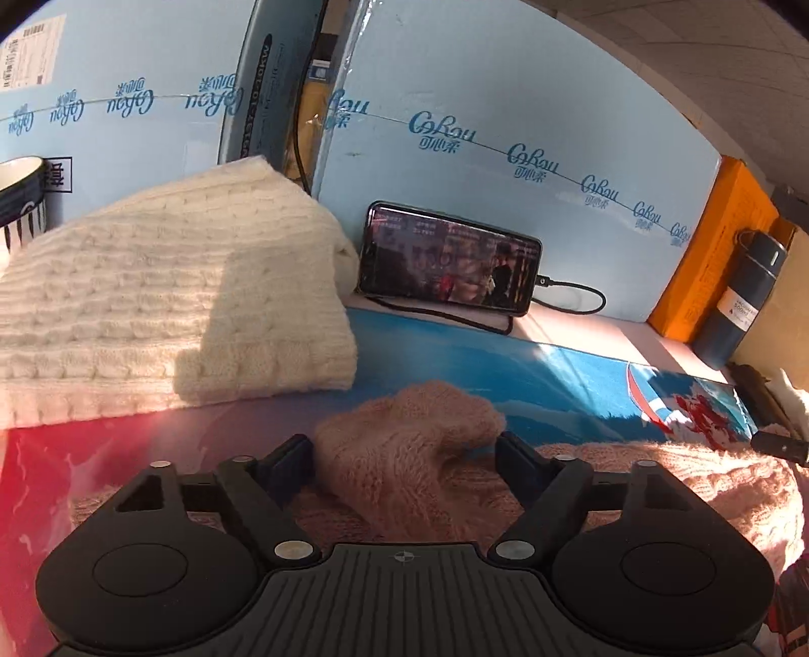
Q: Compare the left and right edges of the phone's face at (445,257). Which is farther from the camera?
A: Right
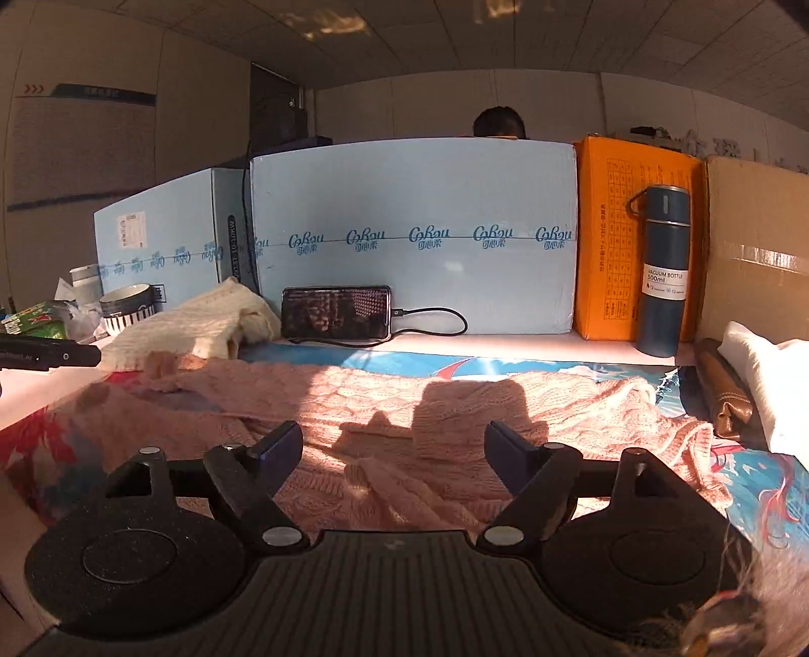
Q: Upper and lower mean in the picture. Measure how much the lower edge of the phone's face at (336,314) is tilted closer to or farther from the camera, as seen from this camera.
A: Closer by 4°
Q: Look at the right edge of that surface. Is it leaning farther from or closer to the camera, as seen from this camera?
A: Closer
